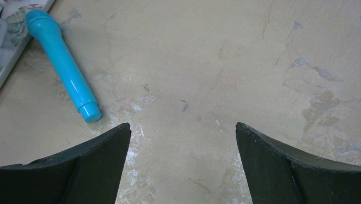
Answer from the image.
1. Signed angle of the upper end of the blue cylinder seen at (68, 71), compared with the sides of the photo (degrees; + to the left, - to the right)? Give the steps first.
Ends: upper (34, 10); lower (95, 121)
Result: 29
